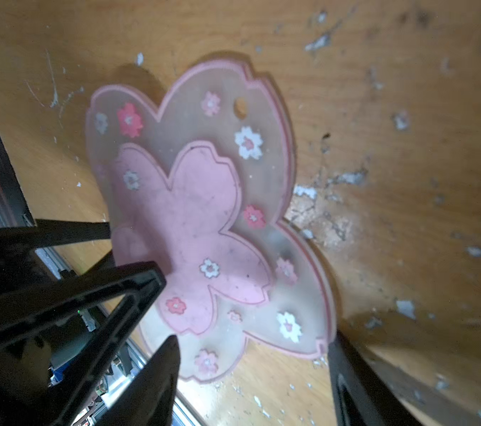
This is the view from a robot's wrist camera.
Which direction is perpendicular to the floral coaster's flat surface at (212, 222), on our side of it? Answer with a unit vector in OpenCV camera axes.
[-0.58, 0.32, -0.75]
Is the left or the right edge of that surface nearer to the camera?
right
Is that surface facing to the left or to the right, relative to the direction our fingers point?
left
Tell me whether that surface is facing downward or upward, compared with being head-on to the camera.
down
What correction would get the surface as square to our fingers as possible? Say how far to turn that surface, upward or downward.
turn it down by 3 deg
